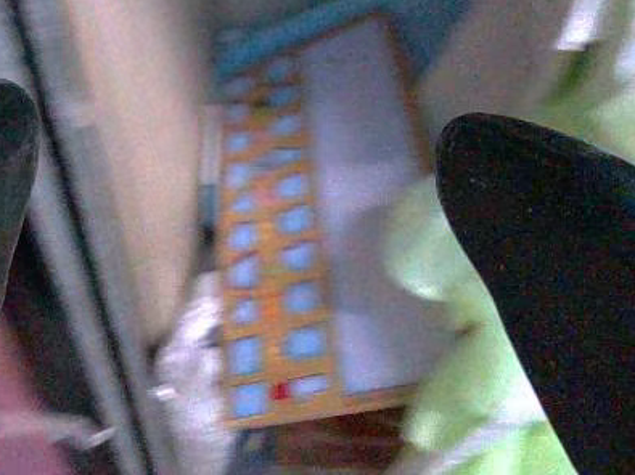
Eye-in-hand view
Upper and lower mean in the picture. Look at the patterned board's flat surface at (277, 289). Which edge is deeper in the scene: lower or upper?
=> The upper edge
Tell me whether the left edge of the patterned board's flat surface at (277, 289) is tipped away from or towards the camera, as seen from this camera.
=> Away from the camera
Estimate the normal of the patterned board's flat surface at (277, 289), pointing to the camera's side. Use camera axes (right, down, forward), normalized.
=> x=-0.41, y=-0.39, z=-0.82
